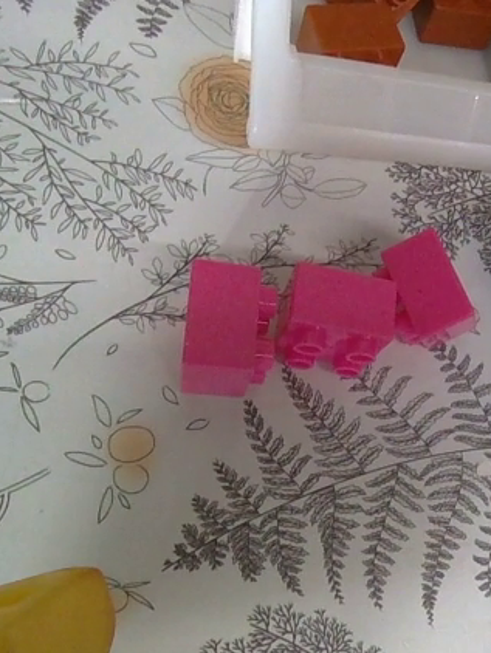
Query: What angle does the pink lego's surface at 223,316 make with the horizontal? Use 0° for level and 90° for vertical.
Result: 1°.
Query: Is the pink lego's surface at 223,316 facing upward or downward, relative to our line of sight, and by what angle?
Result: 21° up.
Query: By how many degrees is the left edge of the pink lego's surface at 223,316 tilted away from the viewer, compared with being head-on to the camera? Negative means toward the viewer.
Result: -3
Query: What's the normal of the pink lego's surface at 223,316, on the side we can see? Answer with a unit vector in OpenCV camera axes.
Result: x=0.09, y=-0.34, z=-0.94
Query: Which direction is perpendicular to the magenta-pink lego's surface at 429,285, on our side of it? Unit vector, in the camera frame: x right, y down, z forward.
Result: x=-0.32, y=-0.18, z=-0.93
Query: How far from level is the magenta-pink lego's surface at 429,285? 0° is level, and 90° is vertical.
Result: 26°.
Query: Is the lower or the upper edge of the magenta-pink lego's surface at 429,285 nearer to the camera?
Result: Lower.
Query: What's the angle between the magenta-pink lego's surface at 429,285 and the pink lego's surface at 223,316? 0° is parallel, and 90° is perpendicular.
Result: 25°.
